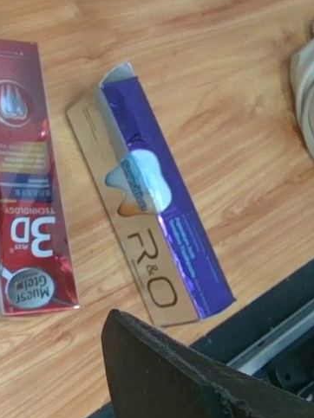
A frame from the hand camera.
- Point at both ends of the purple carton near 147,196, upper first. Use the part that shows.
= 96,76 and 197,319
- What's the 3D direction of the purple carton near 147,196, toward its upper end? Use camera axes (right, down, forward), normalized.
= (-0.37, -0.93, -0.01)
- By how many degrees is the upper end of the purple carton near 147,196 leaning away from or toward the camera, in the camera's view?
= Away by 1°
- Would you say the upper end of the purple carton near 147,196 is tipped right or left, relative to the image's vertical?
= Left
